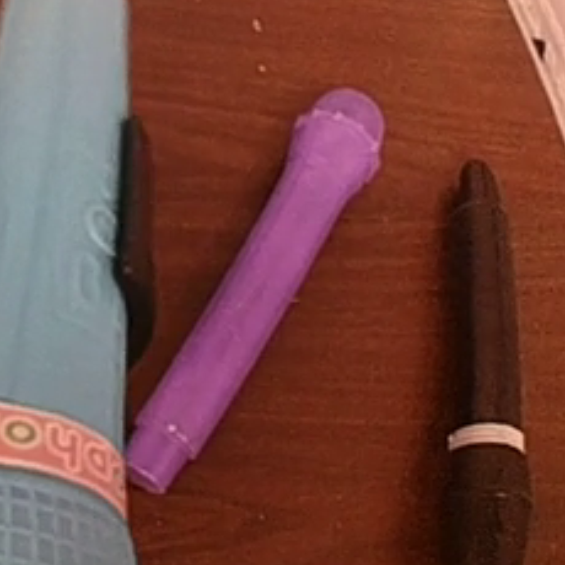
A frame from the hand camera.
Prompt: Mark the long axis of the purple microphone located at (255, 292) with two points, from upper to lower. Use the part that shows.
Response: (360, 93) and (138, 484)

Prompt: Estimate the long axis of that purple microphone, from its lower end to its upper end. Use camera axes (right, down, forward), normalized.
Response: [0.42, -0.76, 0.50]

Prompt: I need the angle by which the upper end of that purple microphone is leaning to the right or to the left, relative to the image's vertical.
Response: 30° right.

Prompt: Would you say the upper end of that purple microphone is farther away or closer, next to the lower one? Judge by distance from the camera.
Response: Farther away.

